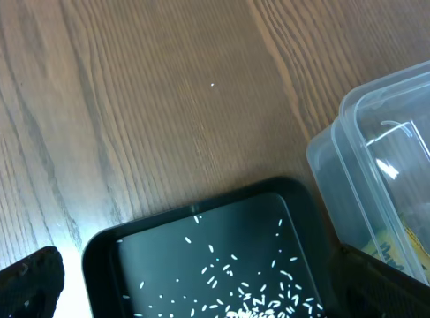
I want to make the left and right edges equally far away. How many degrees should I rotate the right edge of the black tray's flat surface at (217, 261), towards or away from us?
turn it 4 deg towards us
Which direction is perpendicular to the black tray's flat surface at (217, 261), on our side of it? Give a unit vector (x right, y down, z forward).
[0.07, -0.18, -0.98]
